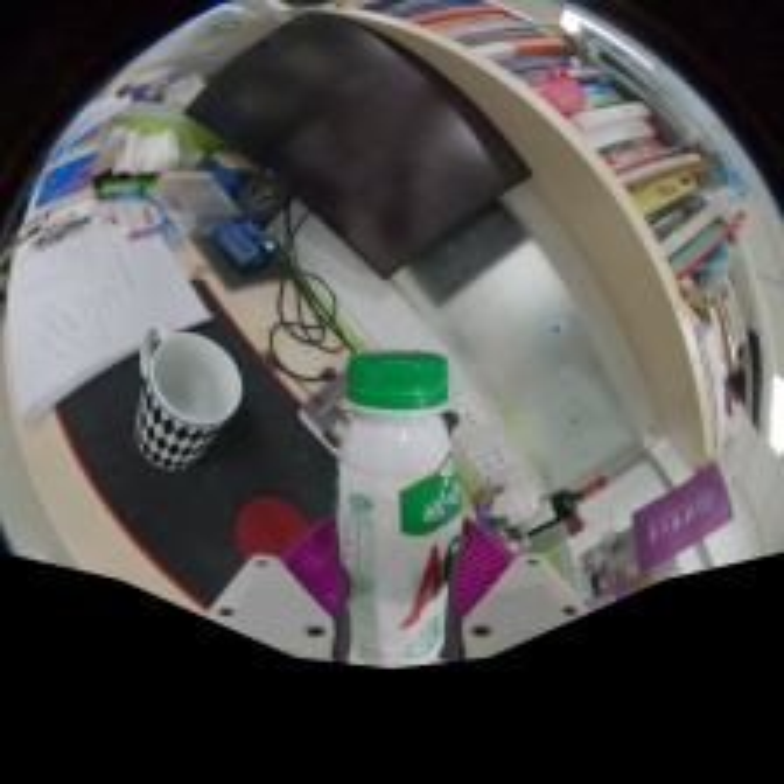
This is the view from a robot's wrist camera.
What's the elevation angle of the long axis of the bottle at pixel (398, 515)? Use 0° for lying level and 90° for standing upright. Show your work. Ends: upper (401, 355); lower (394, 666)
Axis, lower to upper (right, down, forward): [0.01, -1.00, -0.07]
Up: [0.73, -0.53, -0.43]
Result: 35 degrees
